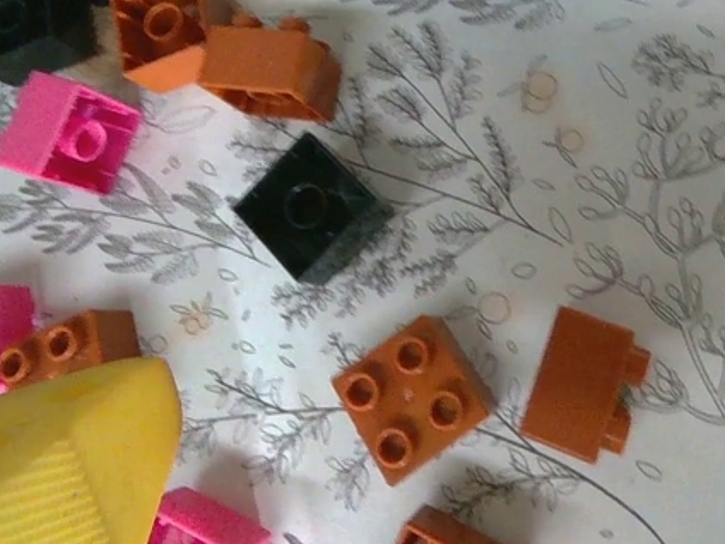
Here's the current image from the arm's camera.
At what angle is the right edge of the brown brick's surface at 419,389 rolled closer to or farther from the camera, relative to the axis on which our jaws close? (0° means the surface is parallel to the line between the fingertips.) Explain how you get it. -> Normal (right, down, forward): x=-0.31, y=-0.04, z=-0.95
Line between the fingertips: x=0.99, y=0.00, z=-0.16
Result: Closer by 9°
